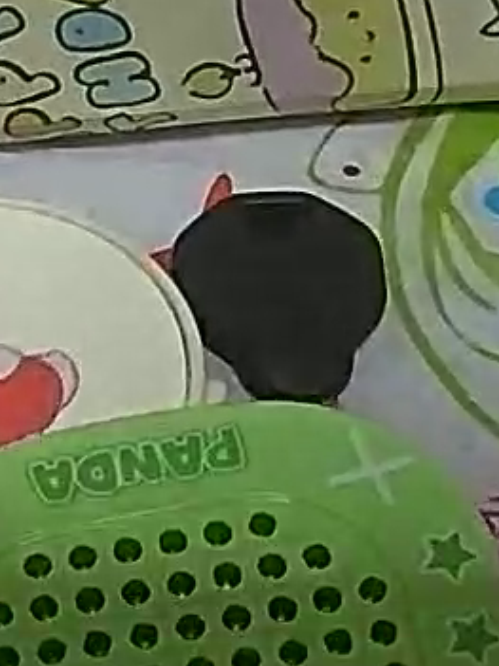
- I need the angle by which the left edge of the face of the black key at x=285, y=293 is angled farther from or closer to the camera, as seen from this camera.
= 7 degrees closer
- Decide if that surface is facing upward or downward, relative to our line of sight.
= up
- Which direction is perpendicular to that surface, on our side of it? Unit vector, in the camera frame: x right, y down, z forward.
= (0.08, -0.59, -0.80)
